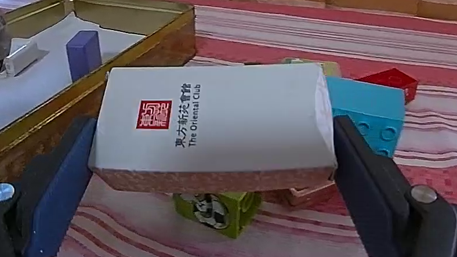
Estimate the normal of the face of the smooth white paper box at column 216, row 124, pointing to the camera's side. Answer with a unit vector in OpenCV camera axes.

[-0.10, -0.44, -0.89]

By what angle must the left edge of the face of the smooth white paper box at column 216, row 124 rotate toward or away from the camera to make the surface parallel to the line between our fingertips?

Turn it toward the camera by 8 deg.

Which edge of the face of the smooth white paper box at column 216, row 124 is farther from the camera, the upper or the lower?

The upper edge.

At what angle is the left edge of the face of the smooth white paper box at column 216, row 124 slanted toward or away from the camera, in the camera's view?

Away from the camera by 8 deg.

